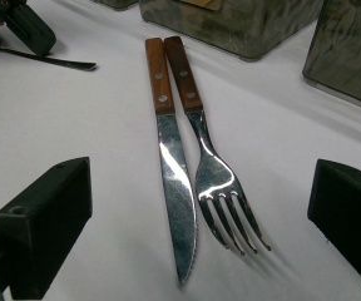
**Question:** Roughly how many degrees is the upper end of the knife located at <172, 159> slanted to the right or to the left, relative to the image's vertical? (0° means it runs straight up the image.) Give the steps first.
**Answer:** Ends: upper <153, 38>; lower <191, 284>
Result: 9 deg to the left

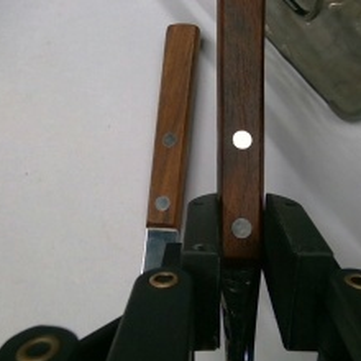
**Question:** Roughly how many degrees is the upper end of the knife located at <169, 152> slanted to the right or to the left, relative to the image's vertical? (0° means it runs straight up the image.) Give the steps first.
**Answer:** Ends: upper <183, 23>; lower <156, 272>
Result: 6 deg to the right

